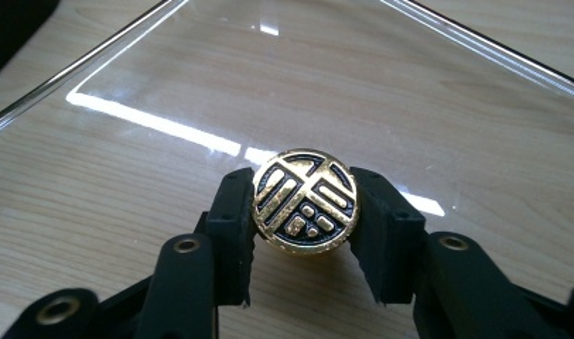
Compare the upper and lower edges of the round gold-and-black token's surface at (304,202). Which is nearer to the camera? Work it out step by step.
Normal (right, down, forward): (-0.06, -0.37, -0.93)
Result: The lower edge
